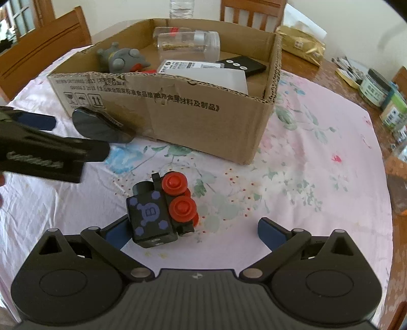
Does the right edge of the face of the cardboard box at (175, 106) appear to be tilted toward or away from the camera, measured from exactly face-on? Toward
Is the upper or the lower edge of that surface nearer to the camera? Upper
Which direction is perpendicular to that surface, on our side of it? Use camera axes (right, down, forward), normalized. [-0.32, 0.77, -0.55]
